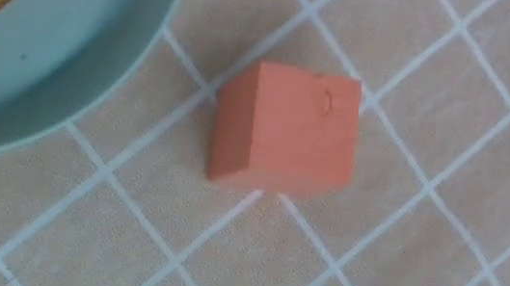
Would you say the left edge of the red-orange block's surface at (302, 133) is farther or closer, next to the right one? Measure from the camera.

Closer.

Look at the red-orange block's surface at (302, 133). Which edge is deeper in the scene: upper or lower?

Upper.

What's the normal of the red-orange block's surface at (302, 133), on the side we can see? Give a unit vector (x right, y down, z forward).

(0.42, -0.14, -0.89)

